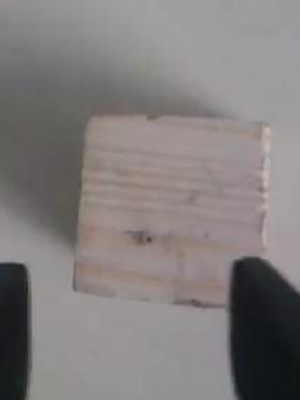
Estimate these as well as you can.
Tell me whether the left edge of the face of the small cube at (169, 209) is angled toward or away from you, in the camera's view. away
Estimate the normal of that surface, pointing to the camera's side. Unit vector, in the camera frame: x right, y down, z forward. (-0.18, -0.01, -0.98)
